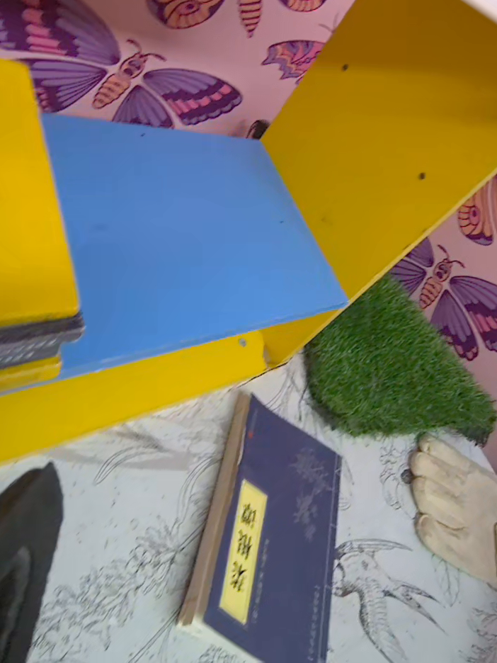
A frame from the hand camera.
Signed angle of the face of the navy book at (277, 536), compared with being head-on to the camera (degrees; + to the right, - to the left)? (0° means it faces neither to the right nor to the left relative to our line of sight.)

41

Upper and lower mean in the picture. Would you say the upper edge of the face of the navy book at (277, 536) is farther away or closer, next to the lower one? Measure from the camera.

farther away

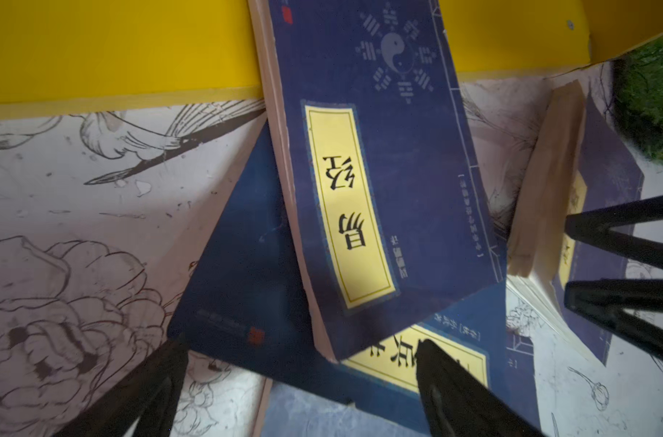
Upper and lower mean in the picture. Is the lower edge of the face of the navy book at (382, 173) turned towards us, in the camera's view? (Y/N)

Y

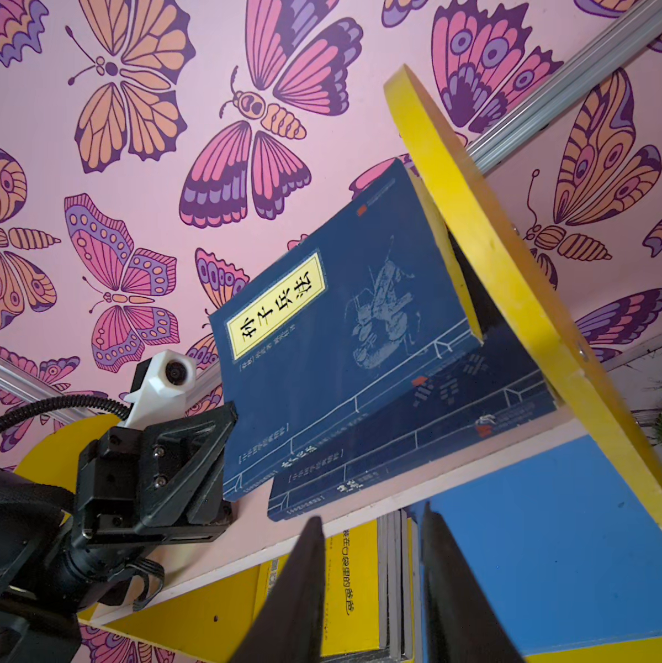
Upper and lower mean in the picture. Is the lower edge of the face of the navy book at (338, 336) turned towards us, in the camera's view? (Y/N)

Y

